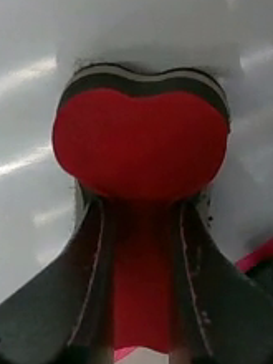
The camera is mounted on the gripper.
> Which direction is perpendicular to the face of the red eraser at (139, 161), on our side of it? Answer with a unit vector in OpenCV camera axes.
x=-0.06, y=0.34, z=-0.94
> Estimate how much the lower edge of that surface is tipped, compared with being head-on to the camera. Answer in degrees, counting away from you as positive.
18
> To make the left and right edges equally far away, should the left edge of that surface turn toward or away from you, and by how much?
Turn it toward me by 3°.
